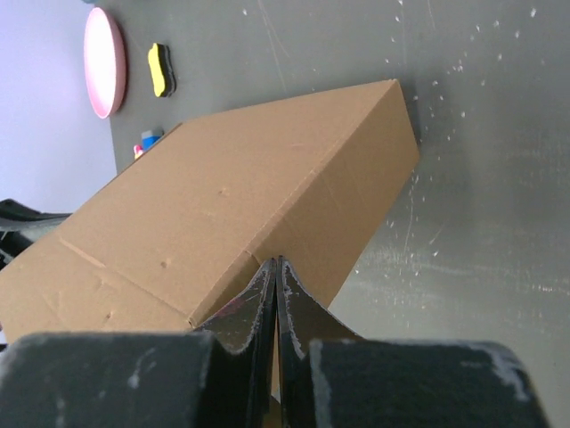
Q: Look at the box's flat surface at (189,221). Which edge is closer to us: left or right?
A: right
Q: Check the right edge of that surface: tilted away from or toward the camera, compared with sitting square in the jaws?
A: toward
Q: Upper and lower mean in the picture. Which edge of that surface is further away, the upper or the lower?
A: upper
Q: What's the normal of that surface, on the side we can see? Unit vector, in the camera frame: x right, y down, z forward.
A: (-0.42, -0.73, -0.54)
